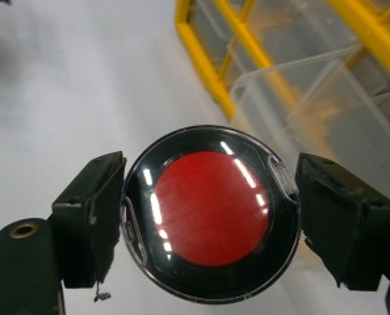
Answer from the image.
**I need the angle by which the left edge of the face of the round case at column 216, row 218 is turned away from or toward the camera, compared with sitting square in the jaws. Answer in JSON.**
{"direction": "away", "degrees": 2}

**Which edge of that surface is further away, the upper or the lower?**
upper

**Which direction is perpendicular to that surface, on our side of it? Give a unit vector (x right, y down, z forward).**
(0.02, -0.42, -0.91)

